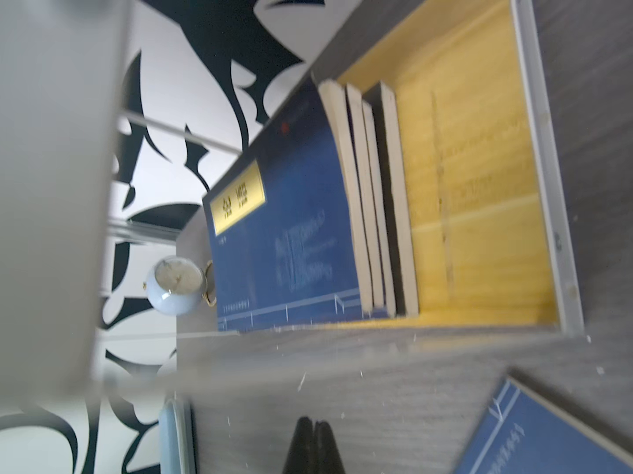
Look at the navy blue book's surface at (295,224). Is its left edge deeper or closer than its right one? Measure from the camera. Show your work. Normal (right, down, forward): x=-0.73, y=-0.02, z=-0.68
Result: Deeper.
